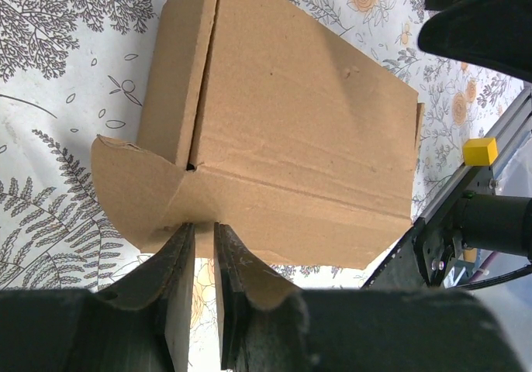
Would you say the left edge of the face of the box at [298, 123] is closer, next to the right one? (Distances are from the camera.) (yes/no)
yes

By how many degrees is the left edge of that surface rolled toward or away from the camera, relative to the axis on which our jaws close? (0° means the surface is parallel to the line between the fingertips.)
33 deg toward

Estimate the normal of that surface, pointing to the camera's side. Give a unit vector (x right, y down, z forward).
x=0.68, y=-0.01, z=-0.73

